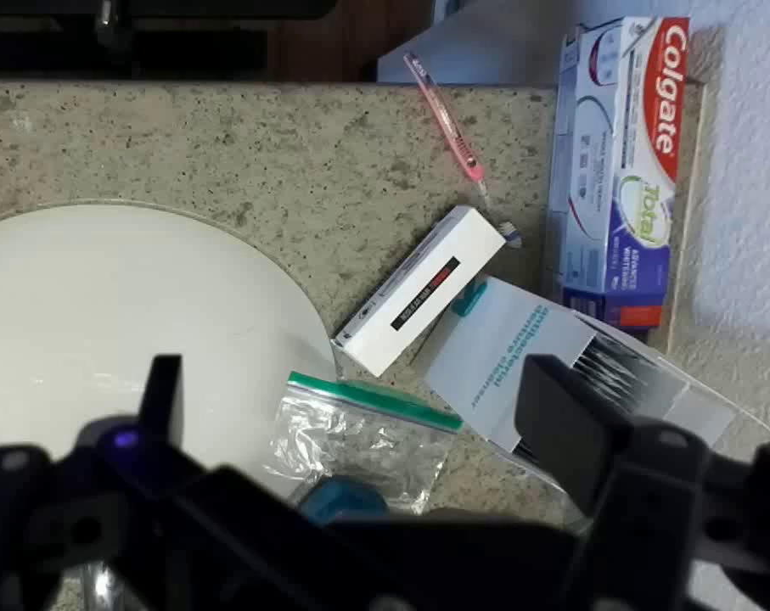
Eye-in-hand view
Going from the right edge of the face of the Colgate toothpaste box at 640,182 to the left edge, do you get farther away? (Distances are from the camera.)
No
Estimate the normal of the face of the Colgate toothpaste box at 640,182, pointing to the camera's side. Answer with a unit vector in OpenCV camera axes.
x=0.33, y=0.15, z=-0.93
